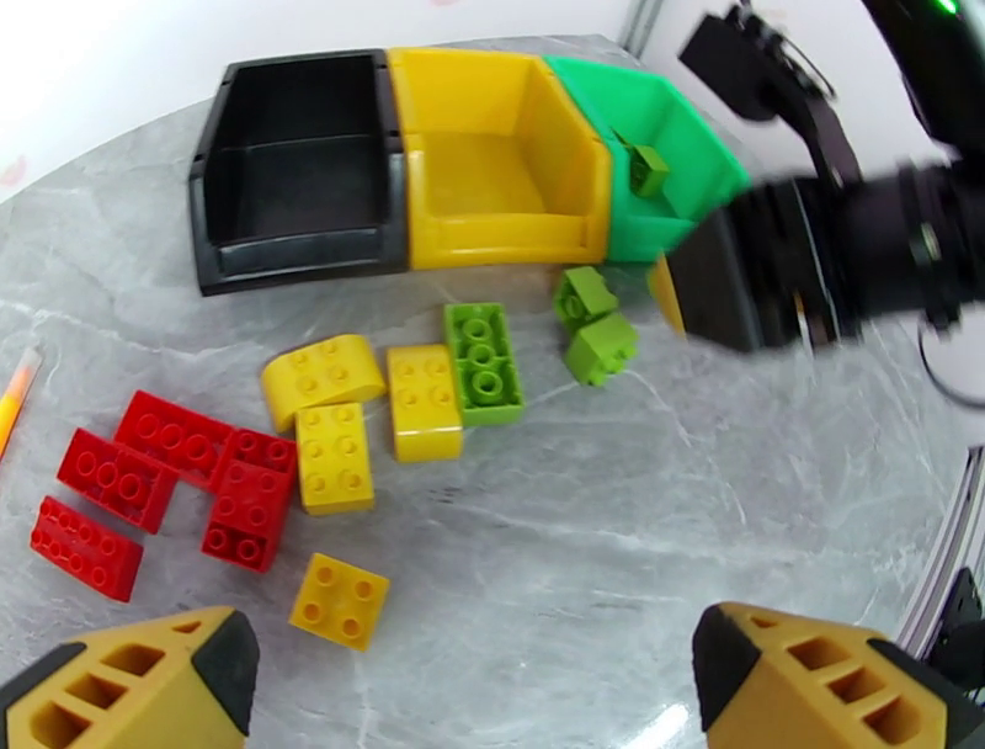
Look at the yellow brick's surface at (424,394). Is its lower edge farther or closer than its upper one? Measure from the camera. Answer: closer
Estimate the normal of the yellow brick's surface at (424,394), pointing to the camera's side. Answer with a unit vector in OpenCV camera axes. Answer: [0.19, -0.50, -0.85]
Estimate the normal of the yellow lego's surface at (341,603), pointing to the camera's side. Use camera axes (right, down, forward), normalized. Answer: [0.20, -0.48, -0.85]
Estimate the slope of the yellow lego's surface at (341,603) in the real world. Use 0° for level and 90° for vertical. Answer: 1 deg
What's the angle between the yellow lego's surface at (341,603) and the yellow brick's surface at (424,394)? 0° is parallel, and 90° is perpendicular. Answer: 1 deg
